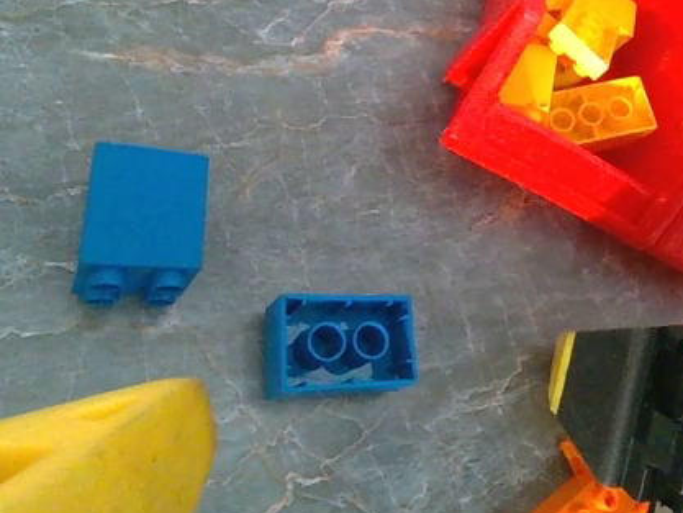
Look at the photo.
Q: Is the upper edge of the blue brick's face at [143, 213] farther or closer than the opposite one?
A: Farther.
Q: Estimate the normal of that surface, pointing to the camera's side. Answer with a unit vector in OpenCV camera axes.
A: [0.36, -0.30, -0.89]
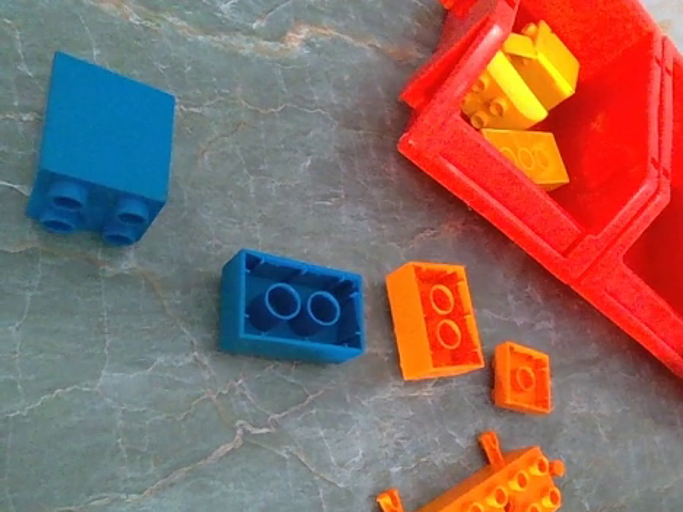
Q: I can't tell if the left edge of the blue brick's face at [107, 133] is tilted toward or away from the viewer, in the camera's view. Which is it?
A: Toward the viewer.
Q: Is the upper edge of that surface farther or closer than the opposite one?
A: Farther.
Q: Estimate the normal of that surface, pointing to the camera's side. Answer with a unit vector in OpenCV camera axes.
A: [0.51, -0.36, -0.78]
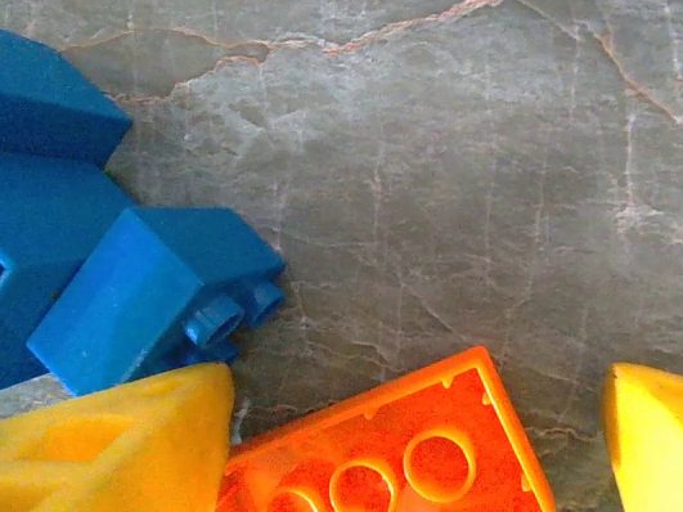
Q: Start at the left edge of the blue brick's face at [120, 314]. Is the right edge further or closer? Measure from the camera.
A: Closer.
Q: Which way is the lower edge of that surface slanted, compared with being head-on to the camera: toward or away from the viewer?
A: Away from the viewer.
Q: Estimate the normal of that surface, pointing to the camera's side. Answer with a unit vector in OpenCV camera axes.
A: [-0.30, 0.10, -0.95]
